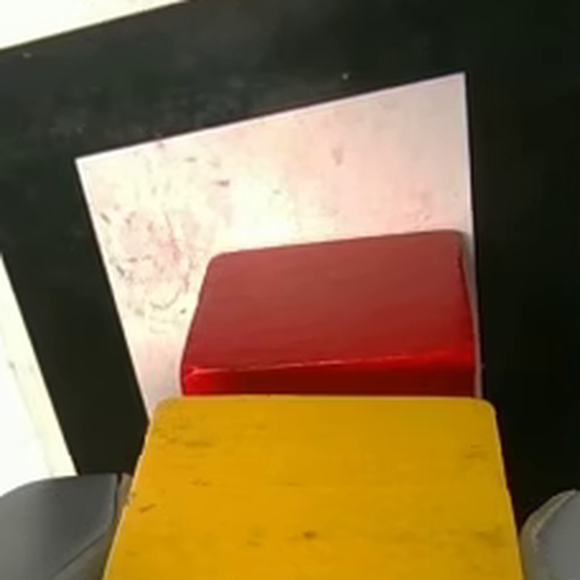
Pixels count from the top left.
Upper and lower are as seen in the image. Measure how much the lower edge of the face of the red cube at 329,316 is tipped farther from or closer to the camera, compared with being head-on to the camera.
Closer by 64 degrees.
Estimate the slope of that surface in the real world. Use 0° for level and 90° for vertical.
88 degrees.
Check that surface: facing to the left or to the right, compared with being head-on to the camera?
Left.
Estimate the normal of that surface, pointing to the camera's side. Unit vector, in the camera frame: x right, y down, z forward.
[-0.09, -0.90, -0.42]
